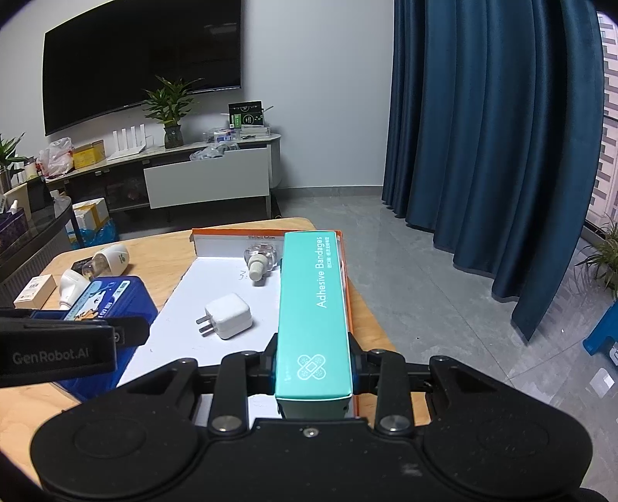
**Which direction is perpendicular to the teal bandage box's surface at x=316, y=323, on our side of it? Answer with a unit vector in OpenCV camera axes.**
[-0.02, -0.74, -0.67]

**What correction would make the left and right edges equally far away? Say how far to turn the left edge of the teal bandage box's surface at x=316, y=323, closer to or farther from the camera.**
0°

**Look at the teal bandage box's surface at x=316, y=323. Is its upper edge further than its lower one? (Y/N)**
Y

